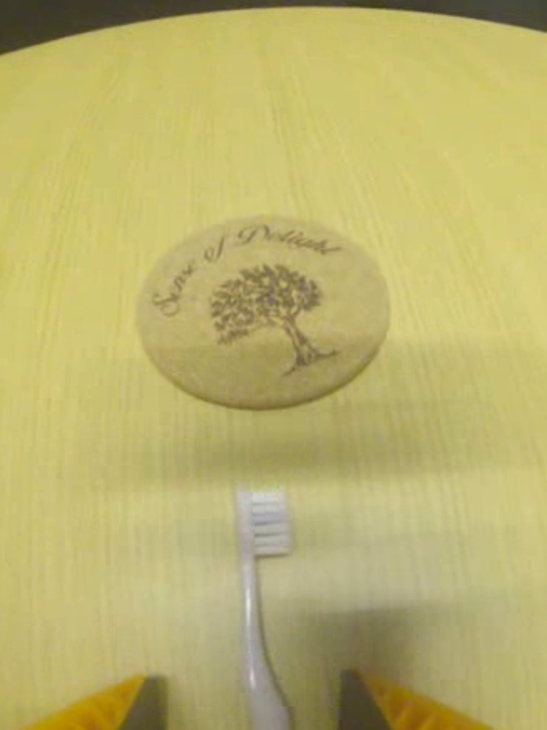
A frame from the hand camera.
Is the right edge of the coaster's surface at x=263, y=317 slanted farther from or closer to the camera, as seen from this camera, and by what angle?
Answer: Closer by 1 degree.
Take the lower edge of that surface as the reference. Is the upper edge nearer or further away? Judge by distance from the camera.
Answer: Further away.
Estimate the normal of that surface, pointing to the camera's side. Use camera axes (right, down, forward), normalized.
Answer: x=0.00, y=-0.53, z=-0.85
